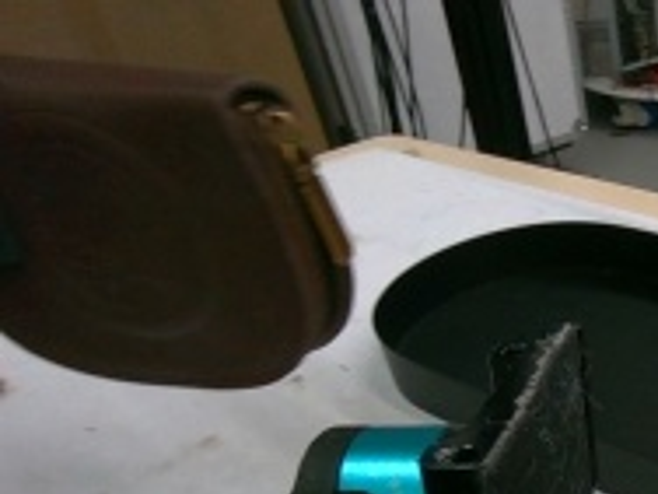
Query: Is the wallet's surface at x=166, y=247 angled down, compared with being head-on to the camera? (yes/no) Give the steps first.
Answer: Normal (right, down, forward): (-0.49, 0.42, -0.76)
Result: yes
